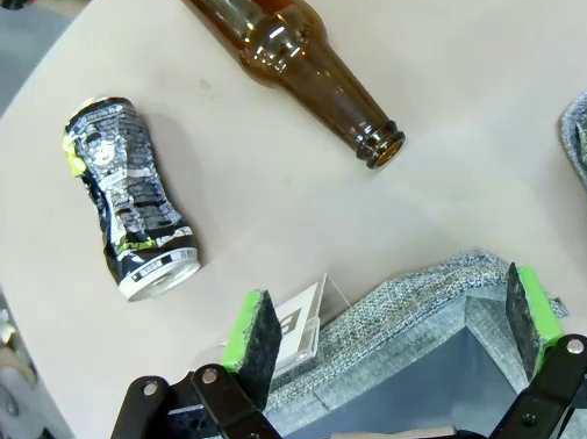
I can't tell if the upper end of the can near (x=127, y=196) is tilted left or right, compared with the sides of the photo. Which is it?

left

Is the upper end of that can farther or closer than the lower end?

farther

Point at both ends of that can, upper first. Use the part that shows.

(x=97, y=99) and (x=166, y=290)

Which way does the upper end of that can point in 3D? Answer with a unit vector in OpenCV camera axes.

x=-0.44, y=-0.89, z=0.12

